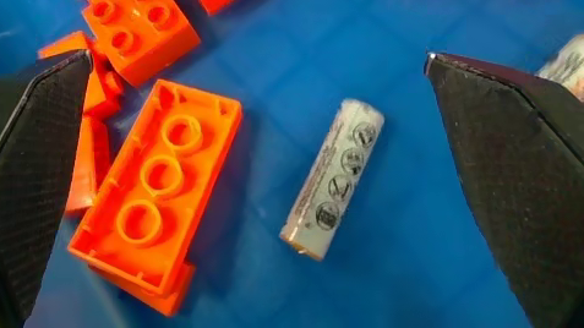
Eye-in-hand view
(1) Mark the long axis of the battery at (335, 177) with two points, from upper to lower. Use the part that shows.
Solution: (367, 104) and (300, 252)
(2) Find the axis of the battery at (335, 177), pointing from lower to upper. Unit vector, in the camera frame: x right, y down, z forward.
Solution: [0.45, -0.87, 0.21]
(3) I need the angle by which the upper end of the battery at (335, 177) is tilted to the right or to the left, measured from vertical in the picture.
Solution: Right by 24 degrees
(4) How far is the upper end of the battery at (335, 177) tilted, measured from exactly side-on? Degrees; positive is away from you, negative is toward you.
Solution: 13
